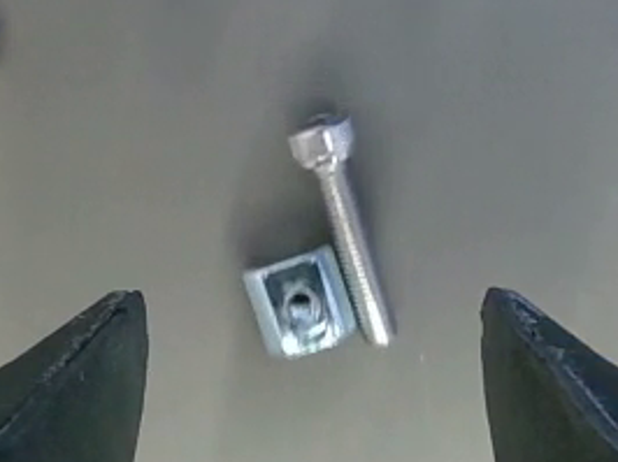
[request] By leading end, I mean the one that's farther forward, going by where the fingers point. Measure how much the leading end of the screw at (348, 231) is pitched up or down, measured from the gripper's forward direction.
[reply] 56° up
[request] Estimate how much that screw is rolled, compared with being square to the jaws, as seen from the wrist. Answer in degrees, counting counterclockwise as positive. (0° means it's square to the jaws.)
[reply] 18
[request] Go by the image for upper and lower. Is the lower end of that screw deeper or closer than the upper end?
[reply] deeper
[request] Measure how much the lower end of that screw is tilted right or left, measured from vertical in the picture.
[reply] 16° right
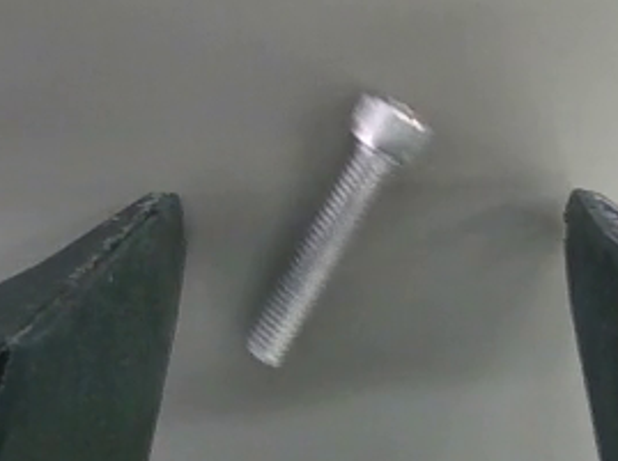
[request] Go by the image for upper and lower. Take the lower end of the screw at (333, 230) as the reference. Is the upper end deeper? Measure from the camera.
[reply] no
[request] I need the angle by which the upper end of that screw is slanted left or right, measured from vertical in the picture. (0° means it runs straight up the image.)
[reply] 30° right
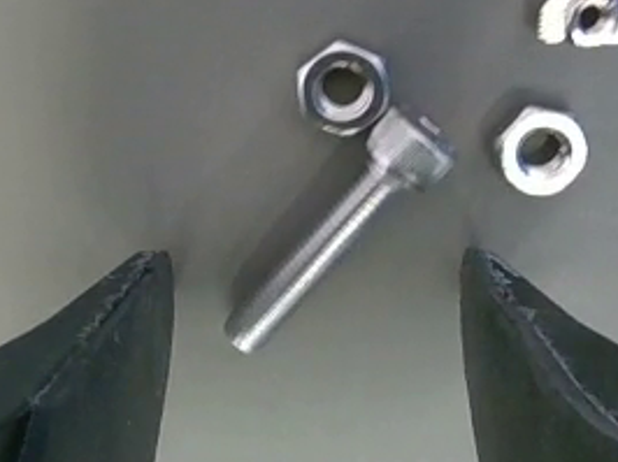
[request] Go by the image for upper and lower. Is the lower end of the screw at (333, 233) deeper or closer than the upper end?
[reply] deeper
